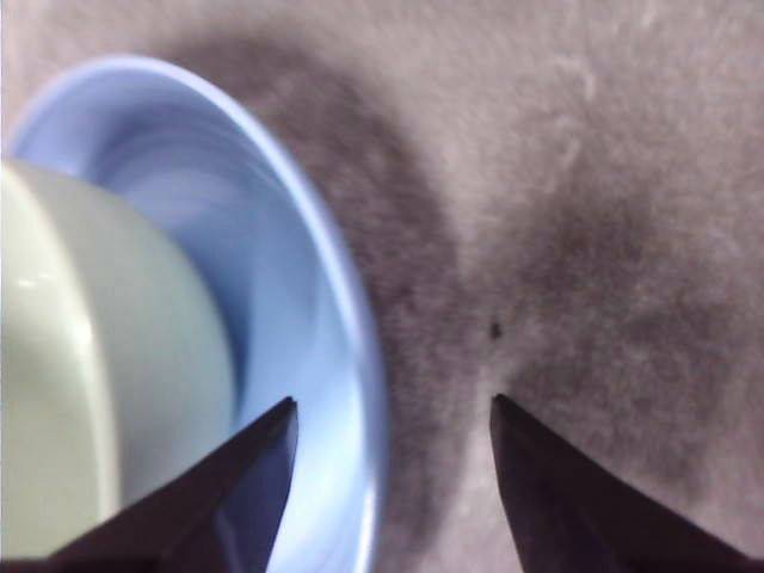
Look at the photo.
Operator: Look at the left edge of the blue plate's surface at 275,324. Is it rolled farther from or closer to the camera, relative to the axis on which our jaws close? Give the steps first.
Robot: Normal (right, down, forward): (-0.56, 0.14, -0.82)
Line between the fingertips: (1.00, 0.01, -0.01)
Result: farther from the camera
